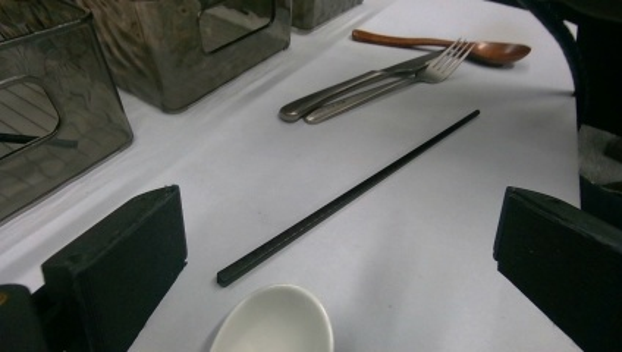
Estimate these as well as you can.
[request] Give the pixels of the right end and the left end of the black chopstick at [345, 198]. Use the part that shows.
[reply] [479, 110] and [217, 282]
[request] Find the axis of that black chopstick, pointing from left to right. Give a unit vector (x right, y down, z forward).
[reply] x=0.75, y=-0.42, z=0.51
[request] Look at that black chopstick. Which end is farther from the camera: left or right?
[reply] The right end.
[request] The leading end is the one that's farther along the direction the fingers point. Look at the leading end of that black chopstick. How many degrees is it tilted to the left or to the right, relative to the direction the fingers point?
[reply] To the right by 51°.
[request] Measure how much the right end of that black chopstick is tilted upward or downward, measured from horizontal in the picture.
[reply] Upward by 33°.
